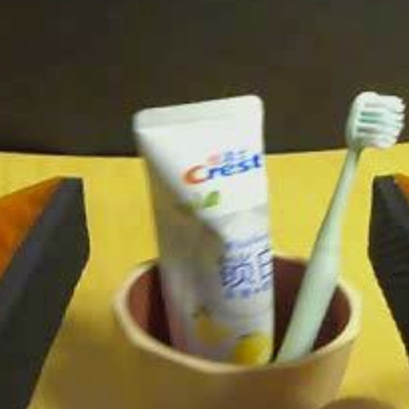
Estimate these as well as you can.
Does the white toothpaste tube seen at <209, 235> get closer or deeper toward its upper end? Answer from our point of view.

closer

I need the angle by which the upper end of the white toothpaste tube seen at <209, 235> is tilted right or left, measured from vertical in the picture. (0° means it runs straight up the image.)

8 deg left

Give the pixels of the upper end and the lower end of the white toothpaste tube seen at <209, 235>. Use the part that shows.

<192, 101> and <228, 367>

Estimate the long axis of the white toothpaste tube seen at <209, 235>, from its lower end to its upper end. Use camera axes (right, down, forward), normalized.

x=-0.10, y=-0.93, z=-0.37

